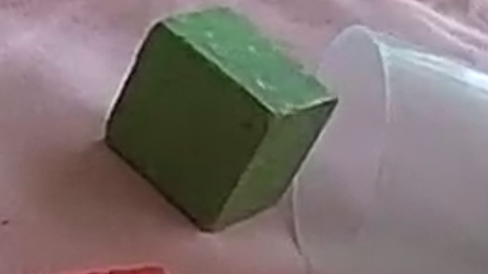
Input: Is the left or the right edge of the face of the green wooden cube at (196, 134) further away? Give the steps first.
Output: Normal (right, down, forward): [-0.45, 0.10, -0.89]
Result: left
